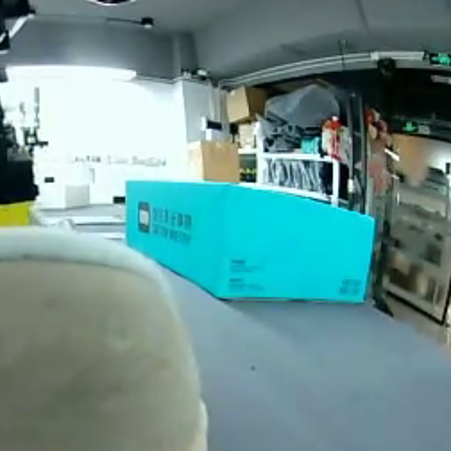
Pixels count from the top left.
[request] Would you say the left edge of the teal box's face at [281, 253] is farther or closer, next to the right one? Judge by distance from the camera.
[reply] closer
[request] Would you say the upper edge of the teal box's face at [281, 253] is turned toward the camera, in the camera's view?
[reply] yes
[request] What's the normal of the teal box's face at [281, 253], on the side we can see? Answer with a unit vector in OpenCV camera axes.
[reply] x=0.53, y=0.14, z=-0.83
